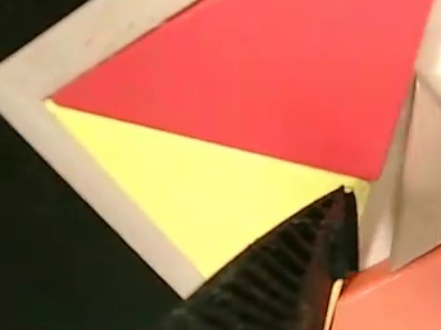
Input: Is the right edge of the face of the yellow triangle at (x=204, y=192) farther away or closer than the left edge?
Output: Closer
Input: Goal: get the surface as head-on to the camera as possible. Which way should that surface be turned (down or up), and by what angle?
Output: Turn it 38 deg up
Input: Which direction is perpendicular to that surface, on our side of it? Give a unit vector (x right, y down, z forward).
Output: x=-0.23, y=0.56, z=-0.79
